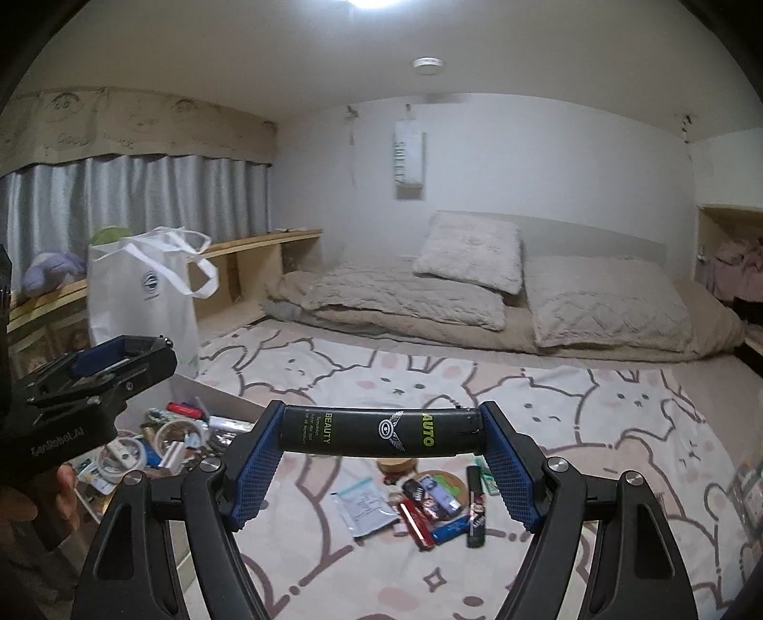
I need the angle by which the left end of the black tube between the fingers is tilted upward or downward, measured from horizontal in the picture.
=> 2° up
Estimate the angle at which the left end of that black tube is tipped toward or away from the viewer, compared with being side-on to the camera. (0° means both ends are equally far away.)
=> 1° toward
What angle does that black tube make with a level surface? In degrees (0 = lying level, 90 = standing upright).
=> 3°
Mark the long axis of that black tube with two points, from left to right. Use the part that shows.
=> [280, 427] and [484, 434]
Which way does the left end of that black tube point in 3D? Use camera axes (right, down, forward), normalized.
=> x=-1.00, y=-0.04, z=0.01
